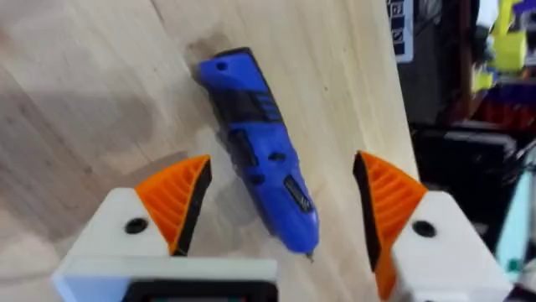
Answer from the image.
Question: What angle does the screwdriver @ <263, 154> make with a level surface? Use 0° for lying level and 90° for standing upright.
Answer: 6 deg

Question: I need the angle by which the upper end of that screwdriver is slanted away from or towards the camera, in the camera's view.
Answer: towards by 23 deg

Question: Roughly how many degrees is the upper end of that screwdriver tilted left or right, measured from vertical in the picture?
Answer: left by 23 deg

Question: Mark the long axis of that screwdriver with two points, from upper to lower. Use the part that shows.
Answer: <220, 52> and <306, 256>

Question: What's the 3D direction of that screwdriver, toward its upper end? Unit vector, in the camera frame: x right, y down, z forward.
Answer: x=-0.36, y=-0.87, z=-0.35

